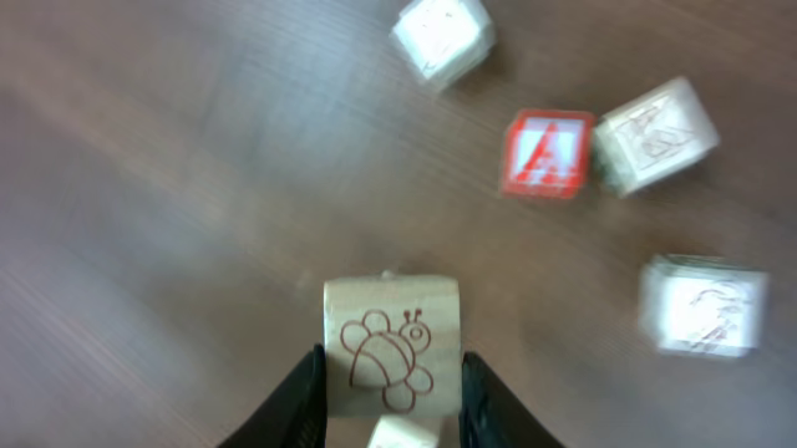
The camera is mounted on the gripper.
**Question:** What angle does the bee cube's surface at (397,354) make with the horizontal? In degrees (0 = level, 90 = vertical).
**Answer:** 19 deg

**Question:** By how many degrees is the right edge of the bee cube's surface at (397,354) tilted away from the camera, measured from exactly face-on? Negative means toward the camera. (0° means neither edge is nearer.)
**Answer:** 1

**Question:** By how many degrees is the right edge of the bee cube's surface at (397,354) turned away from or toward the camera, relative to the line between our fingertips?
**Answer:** away by 1 deg

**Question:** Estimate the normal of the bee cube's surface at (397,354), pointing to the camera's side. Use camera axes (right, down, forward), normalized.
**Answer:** [0.02, -0.03, -1.00]

